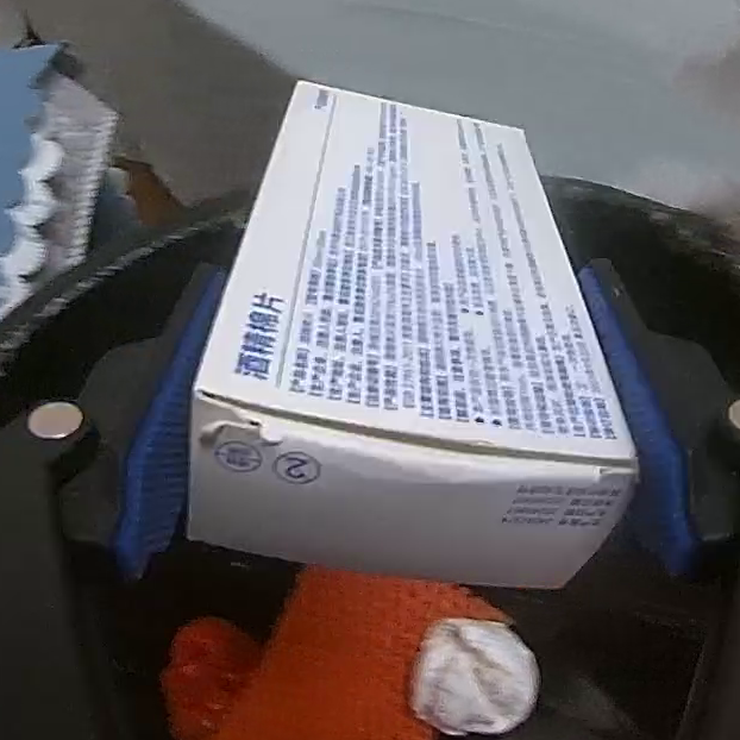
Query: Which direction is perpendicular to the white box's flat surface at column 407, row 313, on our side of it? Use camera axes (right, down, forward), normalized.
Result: (0.18, -0.72, -0.67)
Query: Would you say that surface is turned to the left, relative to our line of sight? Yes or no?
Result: No.
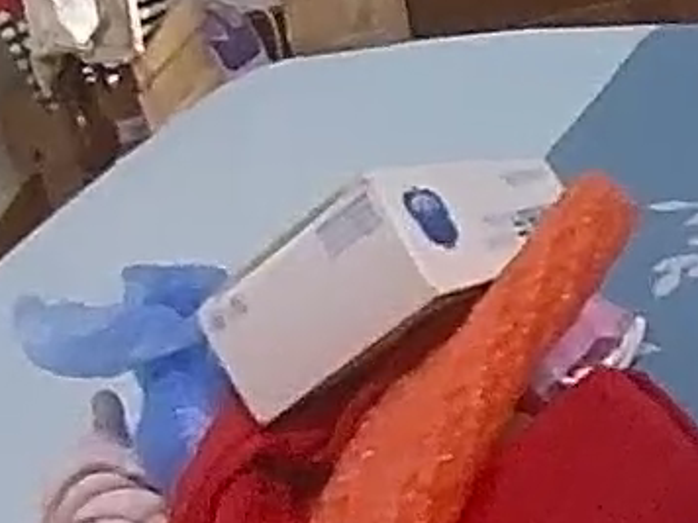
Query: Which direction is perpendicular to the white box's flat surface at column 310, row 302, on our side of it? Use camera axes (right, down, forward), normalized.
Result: (-0.45, 0.17, -0.88)
